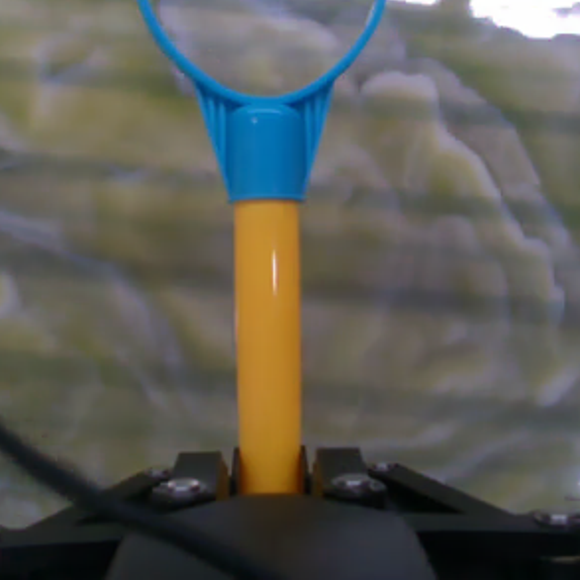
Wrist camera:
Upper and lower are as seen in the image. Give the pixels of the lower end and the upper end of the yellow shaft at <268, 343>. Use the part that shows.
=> <269, 493> and <267, 201>
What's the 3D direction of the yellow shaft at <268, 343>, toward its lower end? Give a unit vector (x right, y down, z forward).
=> [0.01, 1.00, -0.03]
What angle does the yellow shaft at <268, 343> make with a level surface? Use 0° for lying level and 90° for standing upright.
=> 8°.
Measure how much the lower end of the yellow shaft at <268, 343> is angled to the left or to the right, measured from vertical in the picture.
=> 0°.
